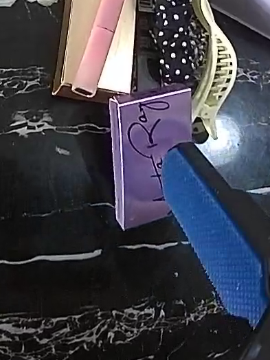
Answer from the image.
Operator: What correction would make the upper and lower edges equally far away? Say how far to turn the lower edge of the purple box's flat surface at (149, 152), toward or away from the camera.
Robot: turn it toward the camera by 23°
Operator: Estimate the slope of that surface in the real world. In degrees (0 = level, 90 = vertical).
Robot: 24°
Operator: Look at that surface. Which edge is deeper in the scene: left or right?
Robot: right
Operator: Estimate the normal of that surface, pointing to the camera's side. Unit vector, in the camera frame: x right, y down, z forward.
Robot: (0.37, 0.42, -0.83)
